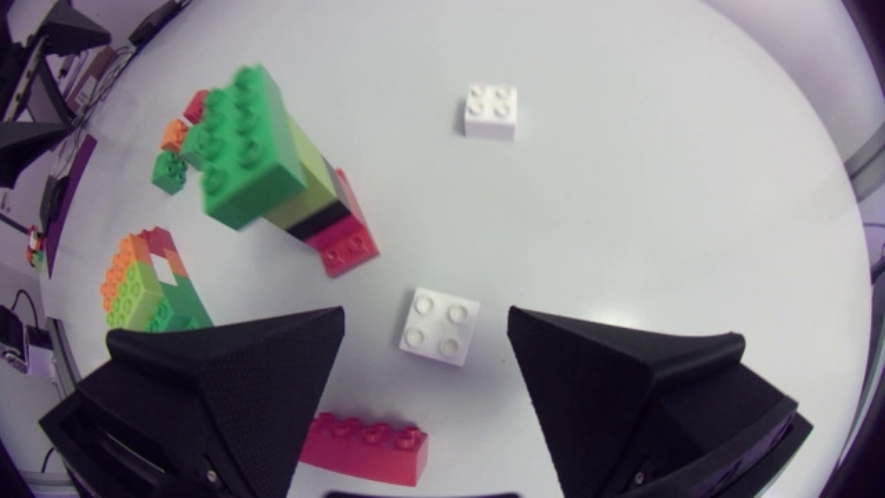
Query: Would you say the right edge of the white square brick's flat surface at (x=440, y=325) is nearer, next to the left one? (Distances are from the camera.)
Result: yes
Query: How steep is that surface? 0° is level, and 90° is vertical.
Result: 9°
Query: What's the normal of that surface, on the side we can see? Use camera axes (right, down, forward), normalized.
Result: (-0.14, -0.13, -0.98)
